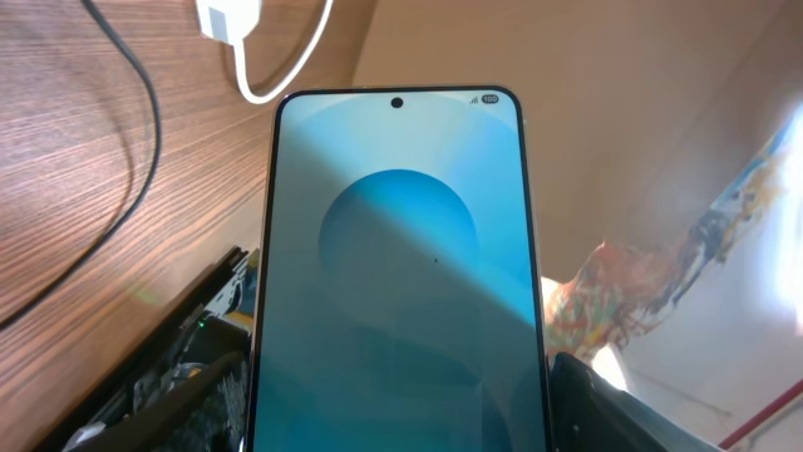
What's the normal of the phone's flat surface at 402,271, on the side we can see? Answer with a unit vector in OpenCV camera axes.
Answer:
x=-0.02, y=-0.25, z=-0.97
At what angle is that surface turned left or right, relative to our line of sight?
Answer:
left by 1 degree
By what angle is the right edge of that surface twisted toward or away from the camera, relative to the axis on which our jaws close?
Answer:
toward by 1 degree
